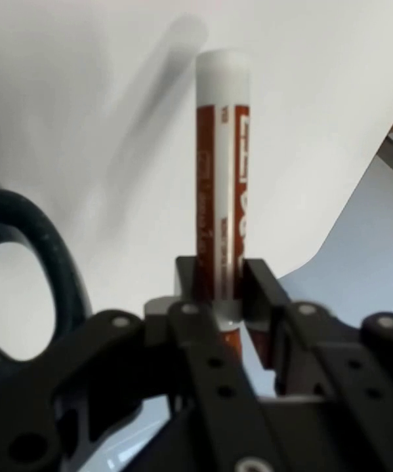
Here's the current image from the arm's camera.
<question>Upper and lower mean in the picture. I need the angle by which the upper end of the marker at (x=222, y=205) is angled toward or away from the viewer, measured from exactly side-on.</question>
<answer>7 deg toward</answer>
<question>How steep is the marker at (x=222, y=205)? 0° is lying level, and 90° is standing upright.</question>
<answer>41 deg</answer>
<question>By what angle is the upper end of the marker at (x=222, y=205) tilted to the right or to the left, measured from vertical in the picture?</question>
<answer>0 deg</answer>
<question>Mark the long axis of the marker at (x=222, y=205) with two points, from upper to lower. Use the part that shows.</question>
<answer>(x=223, y=49) and (x=222, y=354)</answer>
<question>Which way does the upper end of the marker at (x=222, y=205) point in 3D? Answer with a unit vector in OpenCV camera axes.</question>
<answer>[-0.01, -0.98, -0.17]</answer>
